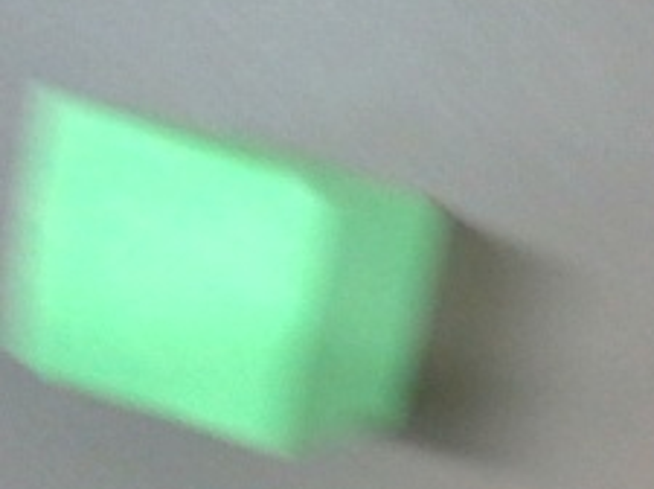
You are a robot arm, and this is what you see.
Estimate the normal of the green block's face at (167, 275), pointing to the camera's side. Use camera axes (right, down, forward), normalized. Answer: [-0.45, -0.02, -0.89]
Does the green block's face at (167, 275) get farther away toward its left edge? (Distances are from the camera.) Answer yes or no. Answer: Yes.
